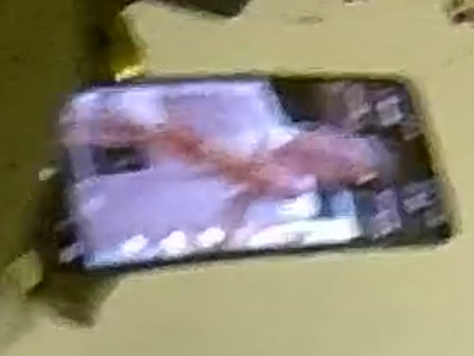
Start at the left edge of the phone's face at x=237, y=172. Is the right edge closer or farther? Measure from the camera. farther
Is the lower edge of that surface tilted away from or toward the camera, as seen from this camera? toward
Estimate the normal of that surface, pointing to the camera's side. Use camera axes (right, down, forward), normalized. (0.25, -0.40, -0.88)
